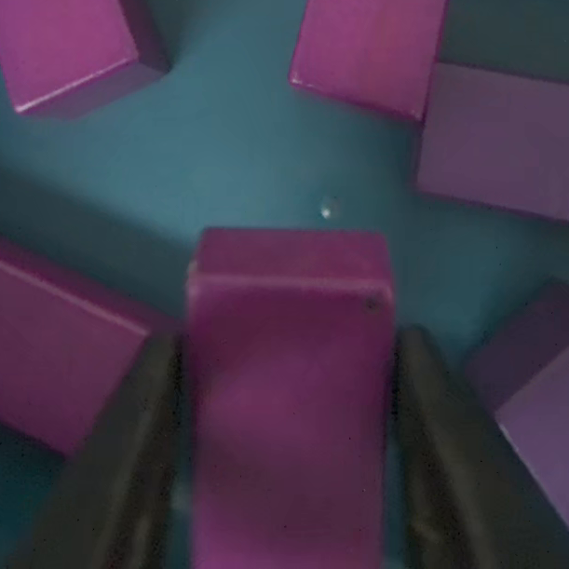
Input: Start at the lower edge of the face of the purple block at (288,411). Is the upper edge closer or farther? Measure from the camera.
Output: closer
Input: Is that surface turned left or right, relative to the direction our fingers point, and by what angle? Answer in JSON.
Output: {"direction": "left", "degrees": 2}
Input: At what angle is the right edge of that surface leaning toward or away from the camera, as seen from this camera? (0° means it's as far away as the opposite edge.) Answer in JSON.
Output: {"direction": "toward", "degrees": 3}
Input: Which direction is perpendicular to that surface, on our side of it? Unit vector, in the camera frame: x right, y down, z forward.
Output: (-0.05, 0.49, -0.87)
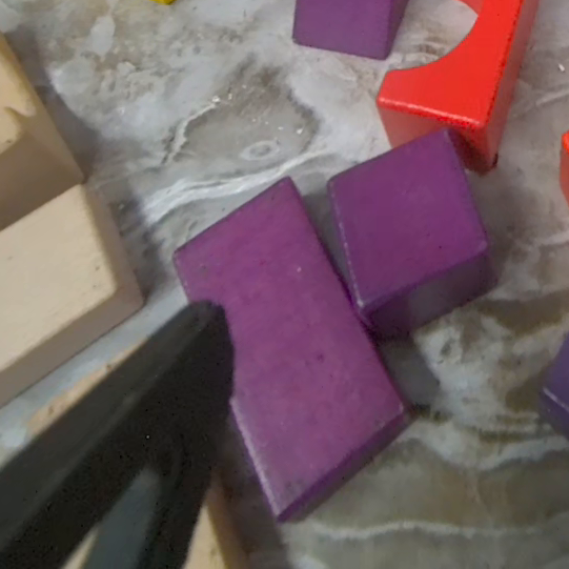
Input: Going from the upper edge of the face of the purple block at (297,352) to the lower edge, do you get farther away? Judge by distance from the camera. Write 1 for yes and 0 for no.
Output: 0
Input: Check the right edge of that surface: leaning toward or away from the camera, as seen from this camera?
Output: toward
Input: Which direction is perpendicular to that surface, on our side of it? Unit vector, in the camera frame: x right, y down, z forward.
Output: (-0.33, -0.27, -0.91)
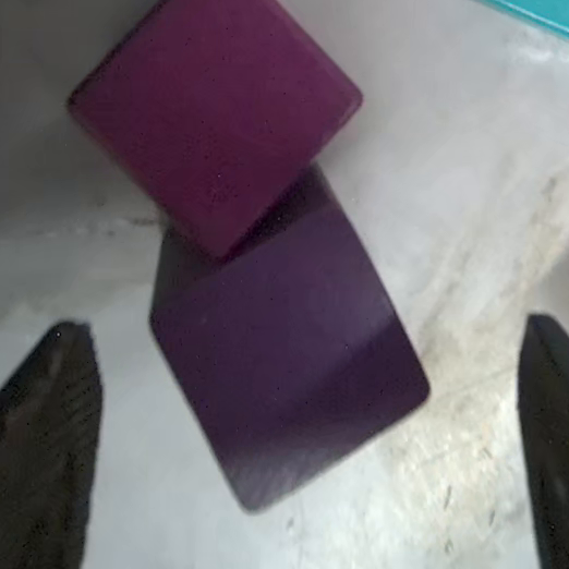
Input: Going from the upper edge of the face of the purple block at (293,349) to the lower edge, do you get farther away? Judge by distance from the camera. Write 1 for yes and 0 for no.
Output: 1
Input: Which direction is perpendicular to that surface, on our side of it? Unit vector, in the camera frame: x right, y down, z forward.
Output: (0.11, 0.37, -0.92)
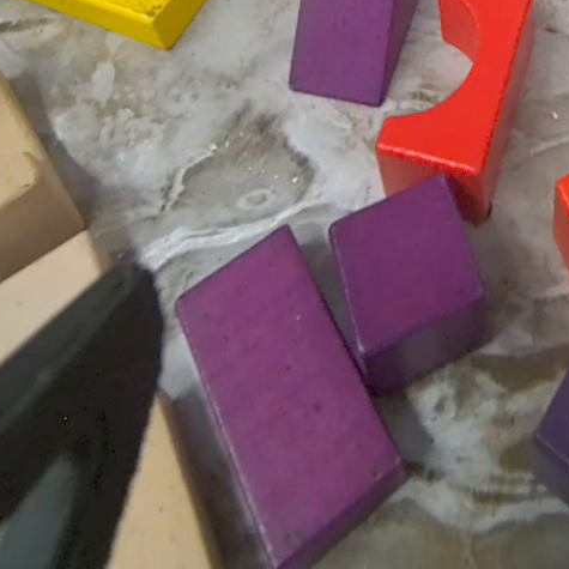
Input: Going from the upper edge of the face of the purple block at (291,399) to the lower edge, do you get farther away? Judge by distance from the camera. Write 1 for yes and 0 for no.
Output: 0
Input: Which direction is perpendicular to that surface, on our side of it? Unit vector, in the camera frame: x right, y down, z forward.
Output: (-0.25, -0.34, -0.91)
